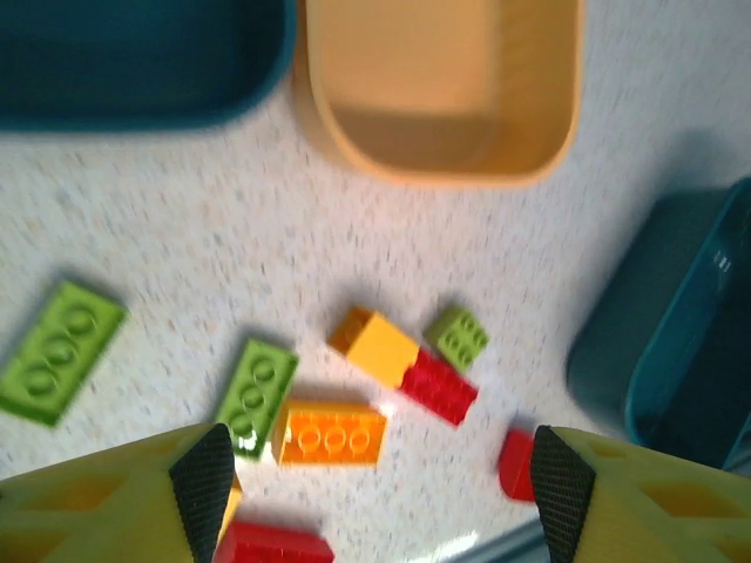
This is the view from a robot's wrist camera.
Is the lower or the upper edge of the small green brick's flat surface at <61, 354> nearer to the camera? upper
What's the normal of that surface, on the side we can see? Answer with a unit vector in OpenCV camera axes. (0.40, 0.09, -0.91)
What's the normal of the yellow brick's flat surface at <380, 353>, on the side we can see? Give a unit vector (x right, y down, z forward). (0.44, 0.12, -0.89)
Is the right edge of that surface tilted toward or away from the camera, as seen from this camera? away
